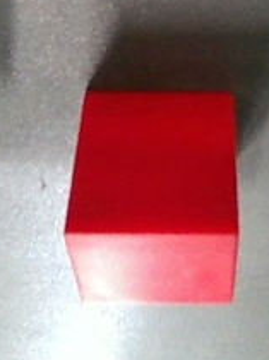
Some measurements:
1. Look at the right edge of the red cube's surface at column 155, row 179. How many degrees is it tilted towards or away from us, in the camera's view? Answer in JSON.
{"direction": "towards", "degrees": 2}
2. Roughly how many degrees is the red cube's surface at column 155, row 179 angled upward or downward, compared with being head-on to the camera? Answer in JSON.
{"direction": "up", "degrees": 32}
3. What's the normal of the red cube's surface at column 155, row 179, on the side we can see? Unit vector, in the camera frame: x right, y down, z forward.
x=-0.06, y=-0.52, z=-0.85
